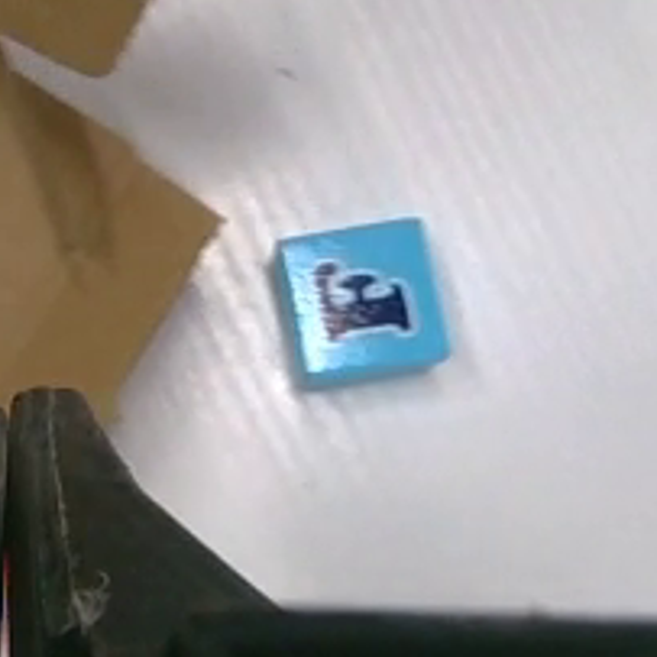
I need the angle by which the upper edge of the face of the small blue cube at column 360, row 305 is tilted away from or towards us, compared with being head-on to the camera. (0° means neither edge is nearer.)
7 degrees away from us
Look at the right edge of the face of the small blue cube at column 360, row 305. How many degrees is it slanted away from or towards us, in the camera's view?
7 degrees away from us
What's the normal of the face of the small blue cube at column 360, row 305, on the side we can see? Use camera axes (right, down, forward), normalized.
(0.09, -0.11, -0.99)
